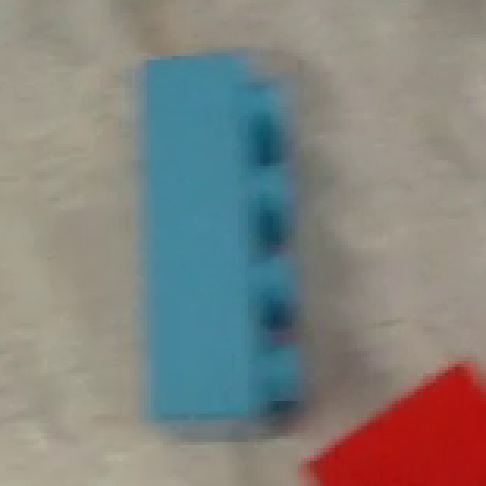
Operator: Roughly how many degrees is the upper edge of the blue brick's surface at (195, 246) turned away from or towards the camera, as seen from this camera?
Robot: Away by 16°.
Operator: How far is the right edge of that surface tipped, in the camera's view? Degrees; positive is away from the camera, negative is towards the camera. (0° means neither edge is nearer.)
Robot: -14
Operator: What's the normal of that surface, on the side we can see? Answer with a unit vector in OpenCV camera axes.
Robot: [-0.20, -0.27, -0.94]
